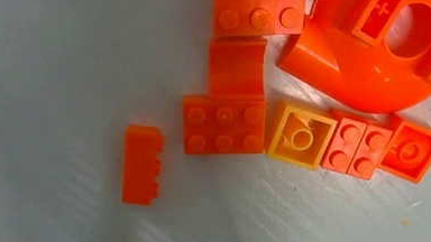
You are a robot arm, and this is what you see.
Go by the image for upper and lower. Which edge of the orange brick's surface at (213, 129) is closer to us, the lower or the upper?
The upper edge
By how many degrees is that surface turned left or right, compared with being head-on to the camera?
Right by 3°
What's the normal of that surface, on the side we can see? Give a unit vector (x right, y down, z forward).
(0.05, 0.25, -0.97)
